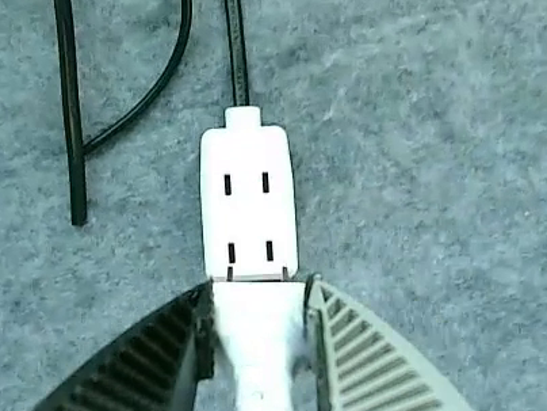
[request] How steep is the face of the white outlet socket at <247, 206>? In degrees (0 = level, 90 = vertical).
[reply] 4 deg
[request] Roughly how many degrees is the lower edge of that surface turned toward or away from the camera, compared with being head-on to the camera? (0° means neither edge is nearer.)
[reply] 1 deg toward
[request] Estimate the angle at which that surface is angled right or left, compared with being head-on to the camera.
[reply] 0 deg
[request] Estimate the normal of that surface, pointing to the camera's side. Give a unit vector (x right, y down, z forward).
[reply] [0.05, -0.02, -1.00]
